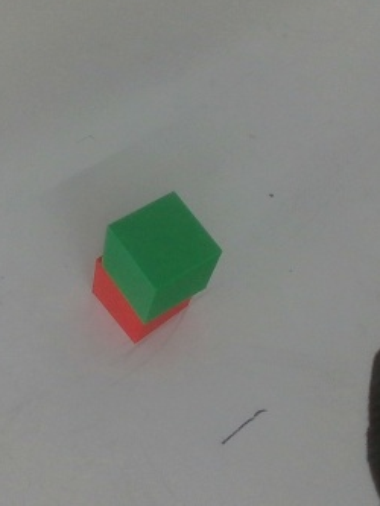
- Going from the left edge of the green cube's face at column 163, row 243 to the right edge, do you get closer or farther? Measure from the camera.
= farther
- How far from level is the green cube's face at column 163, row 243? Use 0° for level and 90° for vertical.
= 9 degrees
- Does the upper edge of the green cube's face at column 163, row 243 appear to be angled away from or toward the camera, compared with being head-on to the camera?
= away
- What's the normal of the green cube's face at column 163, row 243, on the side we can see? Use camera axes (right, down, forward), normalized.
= [0.21, -0.39, -0.90]
